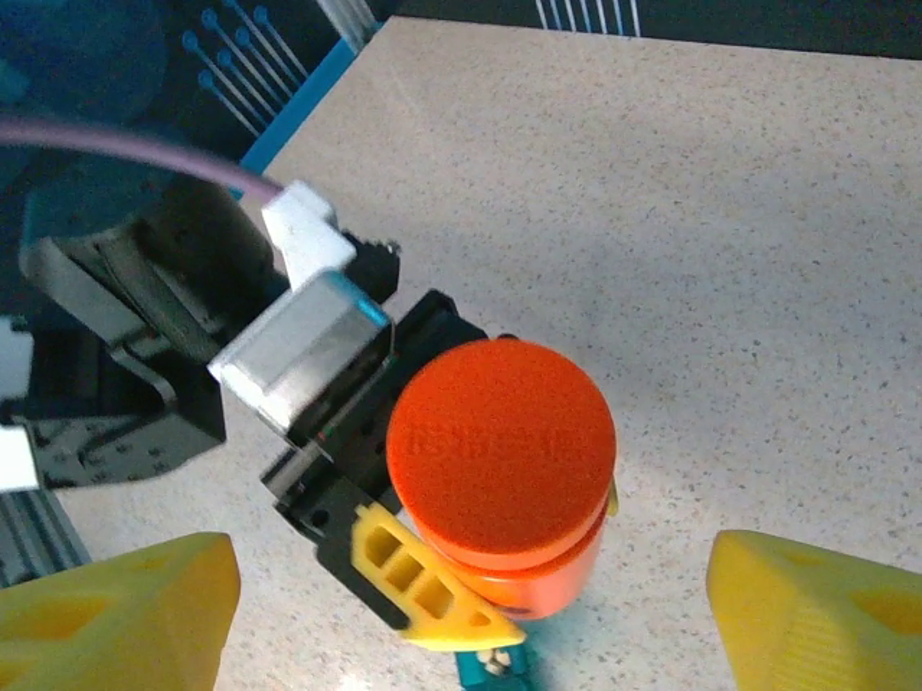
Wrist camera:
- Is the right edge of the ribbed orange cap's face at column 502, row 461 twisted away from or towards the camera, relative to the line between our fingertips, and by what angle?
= 4° towards.
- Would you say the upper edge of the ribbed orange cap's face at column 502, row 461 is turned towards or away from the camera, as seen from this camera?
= Away.
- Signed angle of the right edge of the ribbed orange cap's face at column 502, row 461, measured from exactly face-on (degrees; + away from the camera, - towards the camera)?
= -1
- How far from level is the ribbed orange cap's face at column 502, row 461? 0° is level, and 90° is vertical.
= 19°.
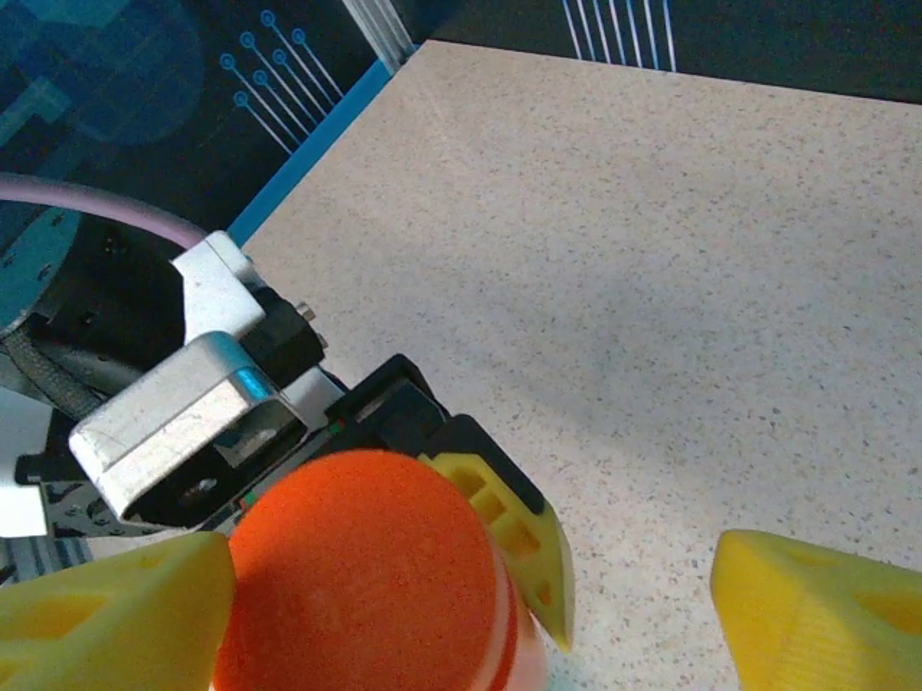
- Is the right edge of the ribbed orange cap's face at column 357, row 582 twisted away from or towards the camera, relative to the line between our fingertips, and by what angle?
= 8° towards.
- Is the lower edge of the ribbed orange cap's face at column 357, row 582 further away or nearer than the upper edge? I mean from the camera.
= Nearer.
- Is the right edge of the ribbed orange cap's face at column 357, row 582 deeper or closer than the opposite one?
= Closer.
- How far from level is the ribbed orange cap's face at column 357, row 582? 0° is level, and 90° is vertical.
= 17°.
